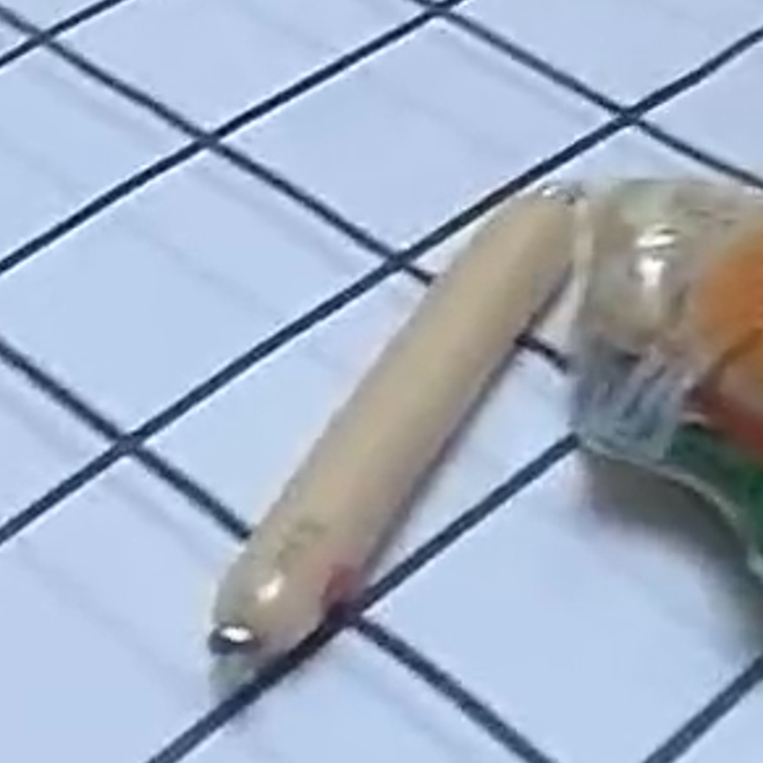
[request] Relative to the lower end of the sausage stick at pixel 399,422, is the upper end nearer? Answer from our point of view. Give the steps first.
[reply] Ends: upper 569,182; lower 234,666
Axis, lower to upper (right, down, forward): [0.44, -0.63, 0.64]
Result: no
